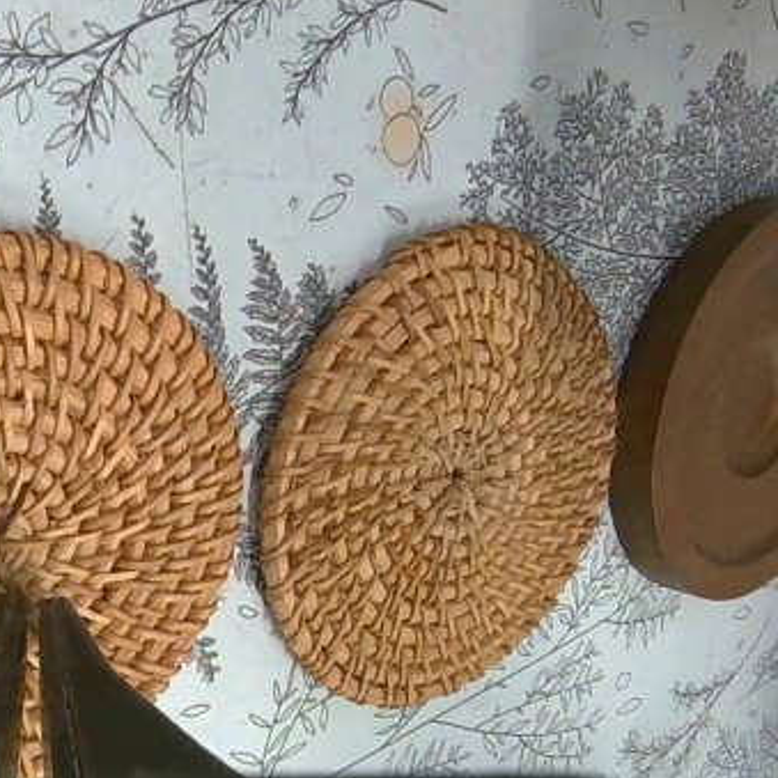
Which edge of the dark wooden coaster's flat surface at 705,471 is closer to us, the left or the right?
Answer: left
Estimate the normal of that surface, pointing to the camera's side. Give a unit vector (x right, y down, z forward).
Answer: [0.77, 0.06, -0.63]
